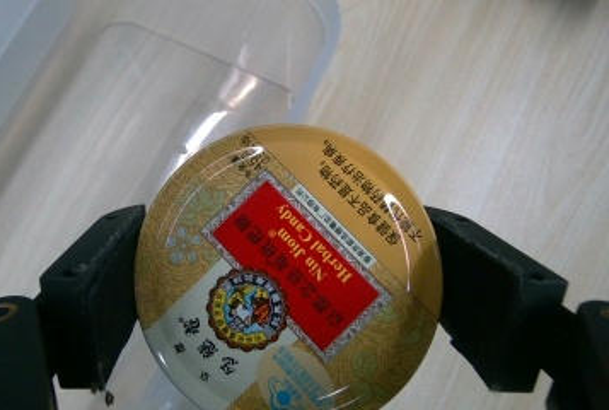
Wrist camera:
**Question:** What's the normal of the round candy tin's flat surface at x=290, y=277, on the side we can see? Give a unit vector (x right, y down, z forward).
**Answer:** x=0.11, y=-0.07, z=-0.99

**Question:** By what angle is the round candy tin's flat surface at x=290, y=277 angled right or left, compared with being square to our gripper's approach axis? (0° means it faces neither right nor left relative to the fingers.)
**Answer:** 2° left

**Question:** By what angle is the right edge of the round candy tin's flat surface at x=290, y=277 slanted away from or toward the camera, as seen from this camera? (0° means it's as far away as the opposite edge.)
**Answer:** 4° away

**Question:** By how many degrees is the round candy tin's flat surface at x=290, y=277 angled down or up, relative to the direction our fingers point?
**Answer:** 21° up

